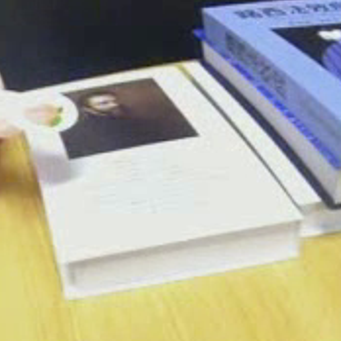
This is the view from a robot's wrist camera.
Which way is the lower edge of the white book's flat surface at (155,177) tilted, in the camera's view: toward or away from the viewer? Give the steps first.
Normal (right, down, forward): x=-0.07, y=-0.83, z=-0.56
Result: toward
